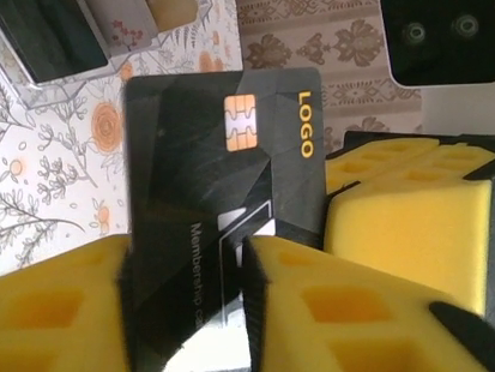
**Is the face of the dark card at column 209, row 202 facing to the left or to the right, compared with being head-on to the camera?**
right

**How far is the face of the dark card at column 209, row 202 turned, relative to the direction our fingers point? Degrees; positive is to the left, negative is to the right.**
-40

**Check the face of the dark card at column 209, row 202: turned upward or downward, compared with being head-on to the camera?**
down

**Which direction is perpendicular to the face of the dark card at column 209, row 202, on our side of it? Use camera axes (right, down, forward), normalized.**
[0.70, 0.16, -0.70]

